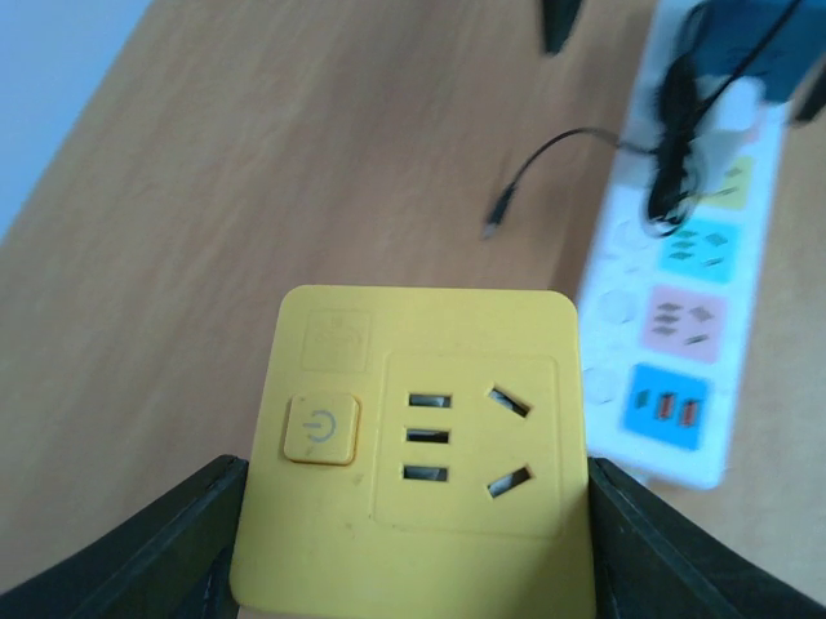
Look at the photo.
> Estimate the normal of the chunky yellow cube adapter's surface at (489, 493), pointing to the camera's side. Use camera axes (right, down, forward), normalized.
[-0.06, -0.40, -0.91]
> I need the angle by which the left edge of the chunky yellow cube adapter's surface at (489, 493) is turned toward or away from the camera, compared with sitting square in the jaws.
Away by 3°
